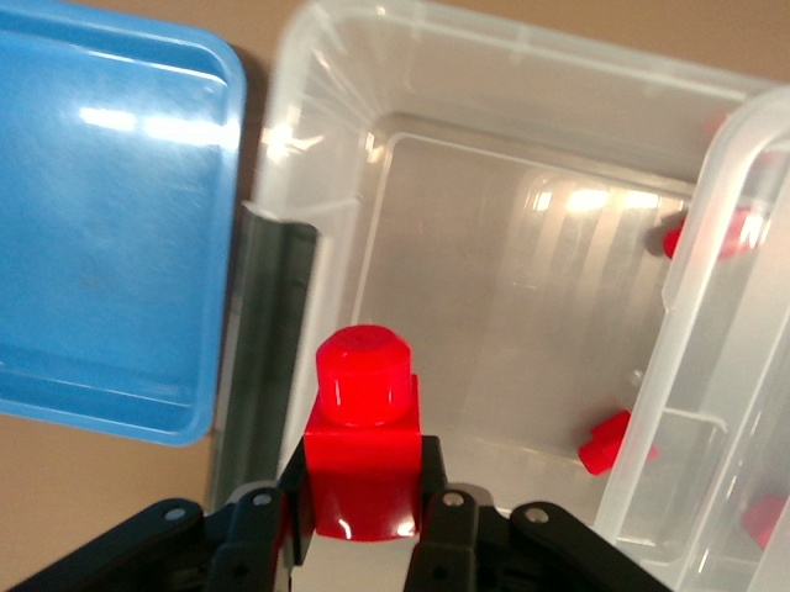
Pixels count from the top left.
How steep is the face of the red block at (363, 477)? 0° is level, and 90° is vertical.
1°

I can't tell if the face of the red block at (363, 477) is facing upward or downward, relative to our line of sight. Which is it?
downward

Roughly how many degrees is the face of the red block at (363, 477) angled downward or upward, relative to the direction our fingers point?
downward by 8°

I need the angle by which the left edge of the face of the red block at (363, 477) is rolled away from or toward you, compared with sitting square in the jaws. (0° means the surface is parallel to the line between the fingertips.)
away from me by 3°

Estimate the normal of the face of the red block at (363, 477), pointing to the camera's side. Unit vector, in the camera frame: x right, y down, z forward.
[-0.05, 0.22, -0.97]

